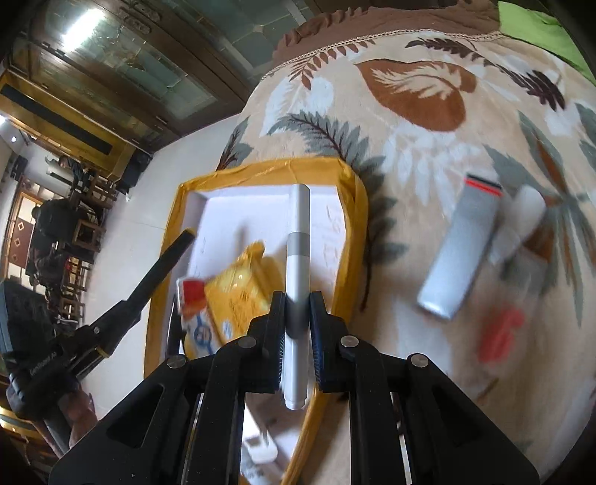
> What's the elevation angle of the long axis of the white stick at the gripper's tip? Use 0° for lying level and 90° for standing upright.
1 degree.
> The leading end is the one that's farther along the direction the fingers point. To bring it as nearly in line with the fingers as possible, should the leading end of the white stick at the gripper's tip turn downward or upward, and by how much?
Turn it downward by 62 degrees.
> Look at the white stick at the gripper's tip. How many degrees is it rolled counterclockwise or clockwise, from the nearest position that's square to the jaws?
Clockwise by 1 degree.
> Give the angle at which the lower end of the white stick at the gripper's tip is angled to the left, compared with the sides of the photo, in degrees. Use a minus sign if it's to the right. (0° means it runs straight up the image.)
1
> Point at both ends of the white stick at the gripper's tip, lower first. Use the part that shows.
295,409 and 299,184
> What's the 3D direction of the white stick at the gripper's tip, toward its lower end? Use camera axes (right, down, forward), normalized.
(-0.01, 0.97, -0.24)
